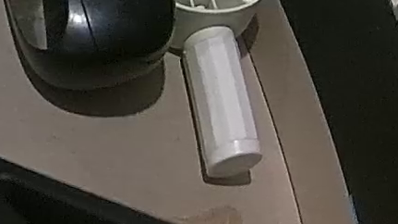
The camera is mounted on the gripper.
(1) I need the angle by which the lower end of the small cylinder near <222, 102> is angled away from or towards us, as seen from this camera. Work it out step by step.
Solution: Ends: lower <232, 176>; upper <207, 28>
Axis, upper to lower (right, down, forward): (0.18, 0.92, -0.36)
Result: towards by 21°
